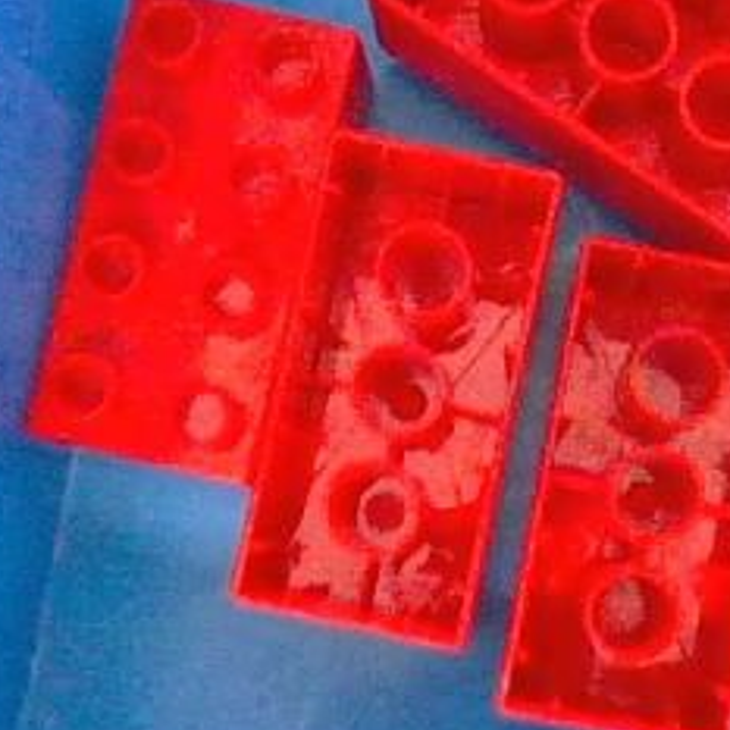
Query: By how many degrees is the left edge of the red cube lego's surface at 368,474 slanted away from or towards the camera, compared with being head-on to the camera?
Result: 8 degrees away
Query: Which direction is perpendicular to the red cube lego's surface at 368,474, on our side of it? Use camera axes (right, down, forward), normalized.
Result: [-0.15, -0.16, -0.98]
